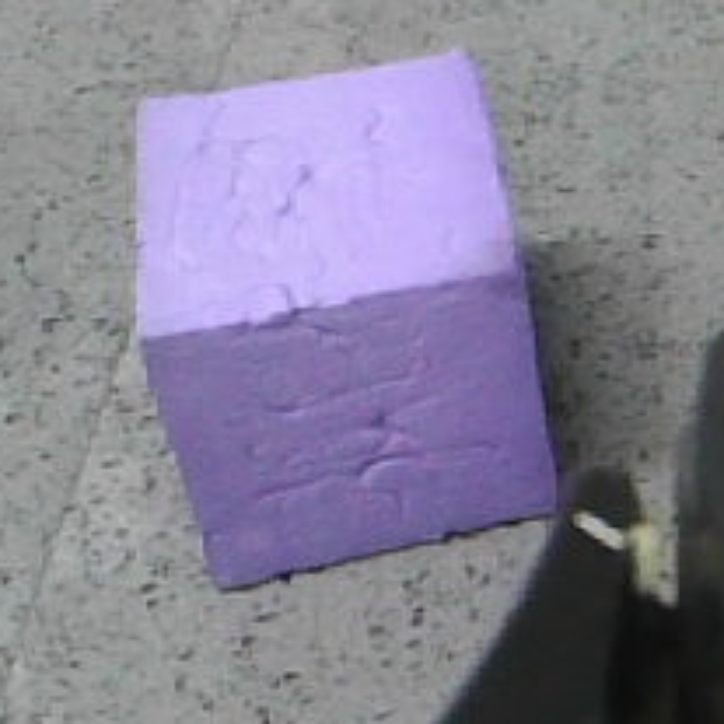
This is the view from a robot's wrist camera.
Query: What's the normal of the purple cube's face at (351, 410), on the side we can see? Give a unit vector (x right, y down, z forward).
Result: (0.11, 0.68, -0.72)
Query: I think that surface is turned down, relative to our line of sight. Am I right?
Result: Yes.
